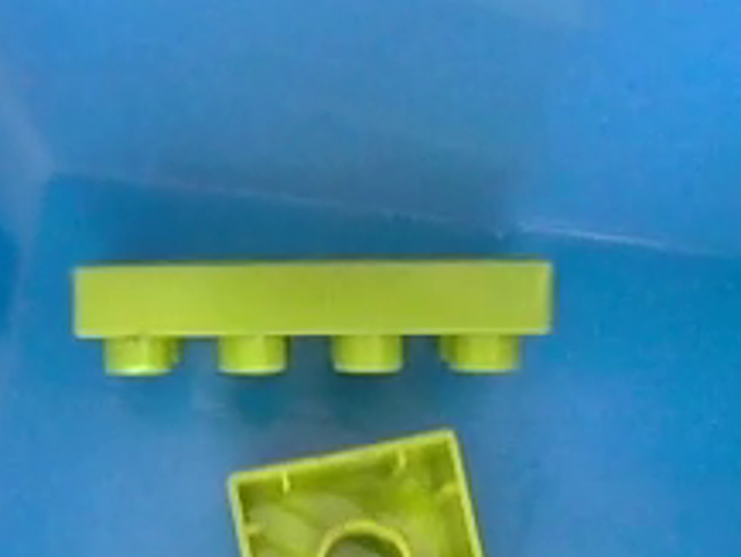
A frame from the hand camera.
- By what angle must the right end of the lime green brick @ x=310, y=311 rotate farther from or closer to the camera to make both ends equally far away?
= Turn it 2° farther from the camera
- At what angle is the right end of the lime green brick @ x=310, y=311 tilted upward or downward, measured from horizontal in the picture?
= 2° up
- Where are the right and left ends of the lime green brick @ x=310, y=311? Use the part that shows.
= x=551, y=305 and x=76, y=318
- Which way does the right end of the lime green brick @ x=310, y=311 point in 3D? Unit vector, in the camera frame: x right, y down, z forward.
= (1.00, -0.03, 0.01)
